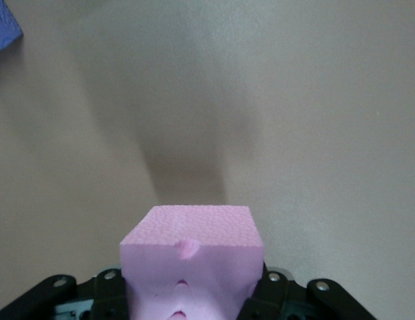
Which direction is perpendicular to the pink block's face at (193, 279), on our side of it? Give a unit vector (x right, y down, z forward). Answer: [-0.01, 0.02, -1.00]
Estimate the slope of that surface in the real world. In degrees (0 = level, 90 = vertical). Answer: 10°
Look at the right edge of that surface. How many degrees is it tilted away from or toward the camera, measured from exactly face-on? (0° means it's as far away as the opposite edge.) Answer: Toward by 4°
